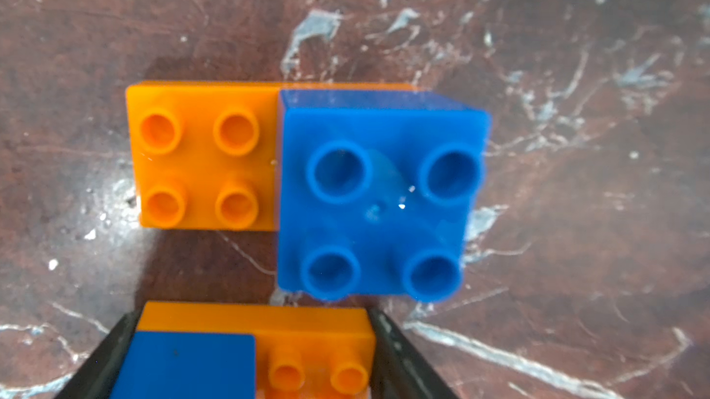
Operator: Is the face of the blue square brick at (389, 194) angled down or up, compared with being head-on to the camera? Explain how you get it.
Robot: Normal (right, down, forward): x=0.19, y=0.39, z=-0.90
Result: down
